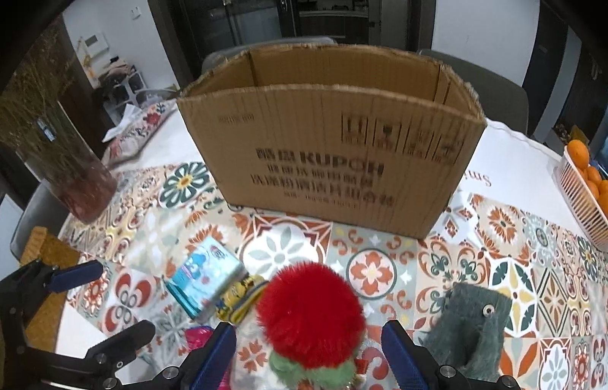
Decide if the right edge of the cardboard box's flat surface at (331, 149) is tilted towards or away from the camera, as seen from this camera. Towards
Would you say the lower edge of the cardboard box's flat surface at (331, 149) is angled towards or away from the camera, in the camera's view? Away
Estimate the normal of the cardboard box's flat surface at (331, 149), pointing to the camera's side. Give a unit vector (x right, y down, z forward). [-0.28, 0.75, -0.60]
